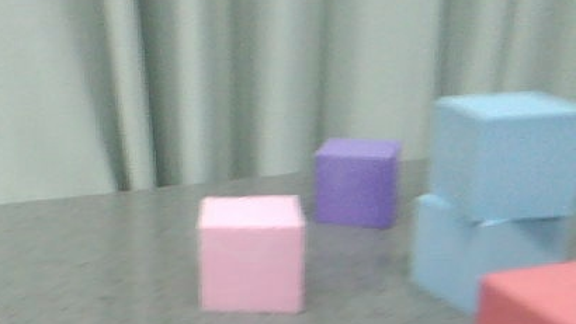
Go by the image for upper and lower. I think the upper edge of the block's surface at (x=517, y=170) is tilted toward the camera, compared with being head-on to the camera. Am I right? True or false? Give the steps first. Normal (right, down, forward): (0.25, 0.26, -0.93)
Result: true
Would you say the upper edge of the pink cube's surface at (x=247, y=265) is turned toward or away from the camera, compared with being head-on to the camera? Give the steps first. Normal (right, down, forward): (0.04, 0.27, -0.96)
Result: toward
